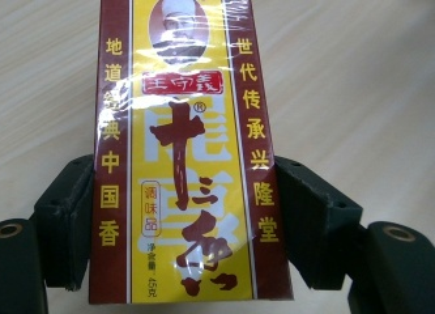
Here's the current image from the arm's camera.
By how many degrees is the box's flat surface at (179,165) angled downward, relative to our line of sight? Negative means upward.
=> -16
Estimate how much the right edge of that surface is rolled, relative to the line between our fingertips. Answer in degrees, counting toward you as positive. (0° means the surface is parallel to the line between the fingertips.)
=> -2
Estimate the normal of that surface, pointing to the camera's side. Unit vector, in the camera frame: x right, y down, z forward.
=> (0.24, -0.30, -0.92)
